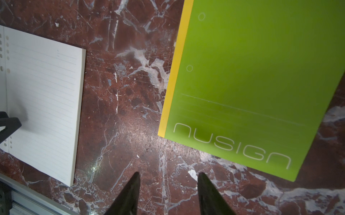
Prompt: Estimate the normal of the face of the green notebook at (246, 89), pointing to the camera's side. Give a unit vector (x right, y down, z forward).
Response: x=-0.19, y=0.13, z=-0.97

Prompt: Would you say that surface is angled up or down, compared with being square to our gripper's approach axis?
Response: up

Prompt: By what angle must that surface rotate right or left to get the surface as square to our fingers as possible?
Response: turn it 13° right

